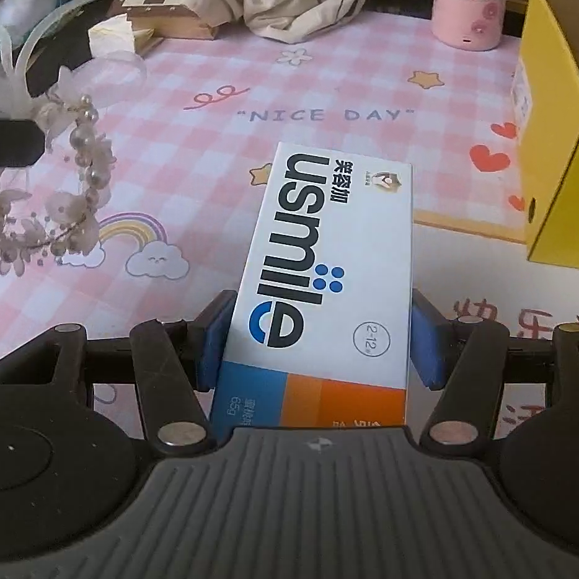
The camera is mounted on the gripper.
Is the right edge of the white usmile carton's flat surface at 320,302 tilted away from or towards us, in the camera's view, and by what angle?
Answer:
5° away
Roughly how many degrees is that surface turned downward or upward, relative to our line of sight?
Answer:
26° up
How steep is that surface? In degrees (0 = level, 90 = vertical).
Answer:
9°
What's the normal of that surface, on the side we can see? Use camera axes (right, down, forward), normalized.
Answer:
x=0.03, y=-0.46, z=-0.89
